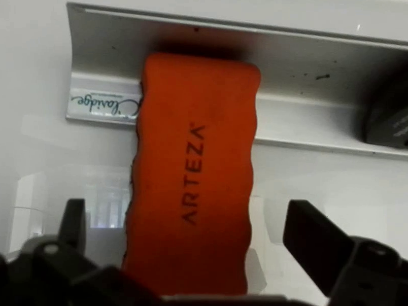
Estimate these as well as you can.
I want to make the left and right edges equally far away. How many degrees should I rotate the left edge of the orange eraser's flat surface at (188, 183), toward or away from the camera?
turn it 11 degrees away from the camera
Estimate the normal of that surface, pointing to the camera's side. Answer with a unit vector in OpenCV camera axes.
x=0.23, y=-0.16, z=-0.96
